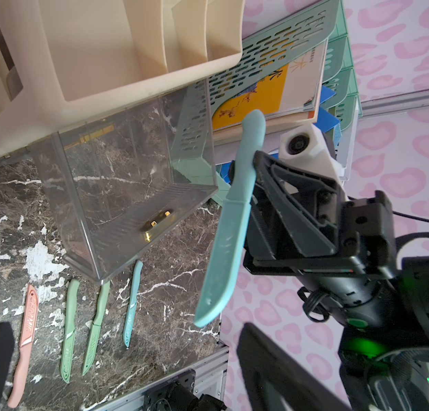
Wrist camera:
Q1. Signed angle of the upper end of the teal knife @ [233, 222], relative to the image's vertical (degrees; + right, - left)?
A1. 12

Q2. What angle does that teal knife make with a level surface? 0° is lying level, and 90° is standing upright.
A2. 6 deg

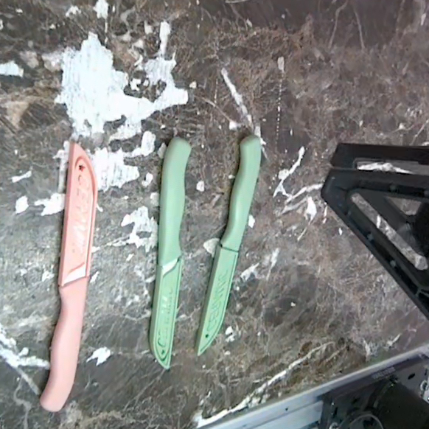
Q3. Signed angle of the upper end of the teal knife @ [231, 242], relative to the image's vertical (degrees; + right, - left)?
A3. 14

